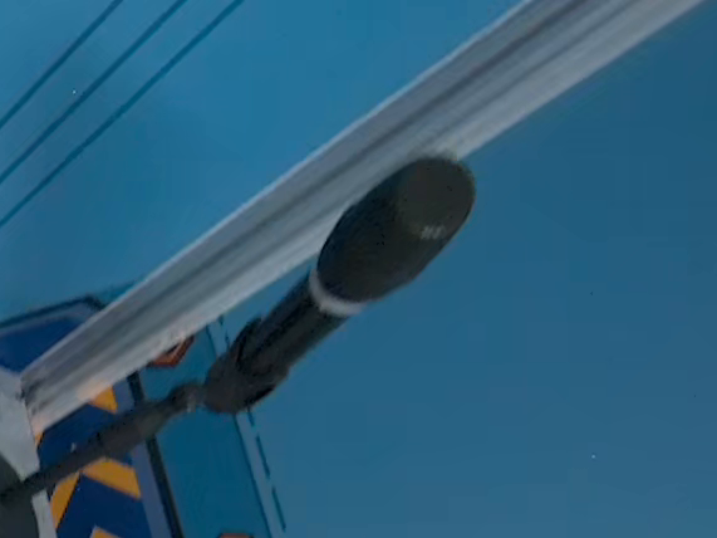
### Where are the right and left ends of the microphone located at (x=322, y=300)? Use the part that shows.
(x=465, y=168) and (x=204, y=408)

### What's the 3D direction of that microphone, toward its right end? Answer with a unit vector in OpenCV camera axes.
(0.43, -0.39, -0.81)

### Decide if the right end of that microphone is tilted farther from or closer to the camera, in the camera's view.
closer

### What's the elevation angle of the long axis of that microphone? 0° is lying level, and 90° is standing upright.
44 degrees

